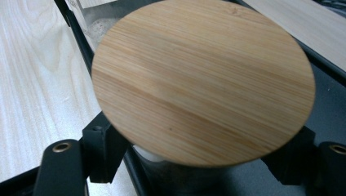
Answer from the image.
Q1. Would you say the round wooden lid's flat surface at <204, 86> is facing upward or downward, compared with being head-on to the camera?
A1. upward

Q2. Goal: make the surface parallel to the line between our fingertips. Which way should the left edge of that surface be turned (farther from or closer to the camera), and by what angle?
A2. 0 degrees

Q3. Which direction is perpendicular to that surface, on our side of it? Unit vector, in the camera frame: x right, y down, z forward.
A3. [0.00, -0.48, -0.88]

